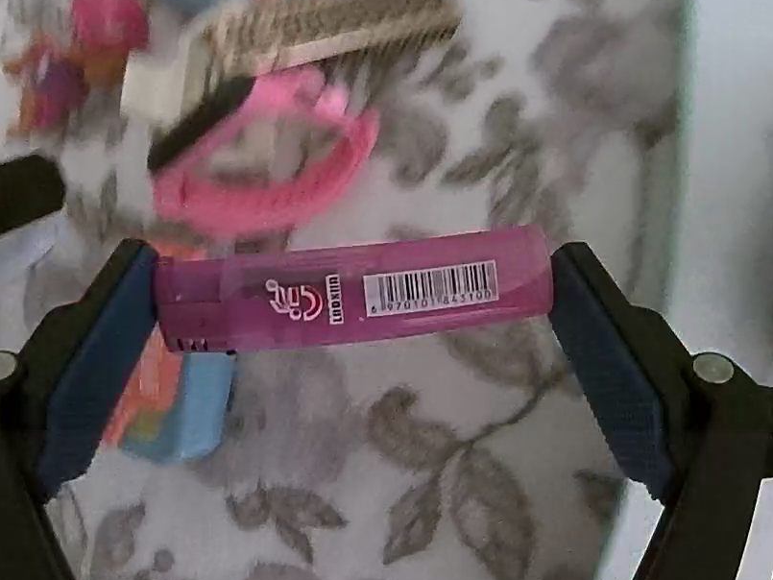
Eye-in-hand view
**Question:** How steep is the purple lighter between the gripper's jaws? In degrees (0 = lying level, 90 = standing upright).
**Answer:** 15°

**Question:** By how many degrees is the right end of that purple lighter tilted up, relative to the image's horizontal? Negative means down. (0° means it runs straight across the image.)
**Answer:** 6

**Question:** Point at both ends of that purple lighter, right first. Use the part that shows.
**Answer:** (553, 268) and (154, 309)

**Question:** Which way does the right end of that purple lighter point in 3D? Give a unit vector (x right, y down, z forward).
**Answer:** [0.99, -0.11, 0.02]

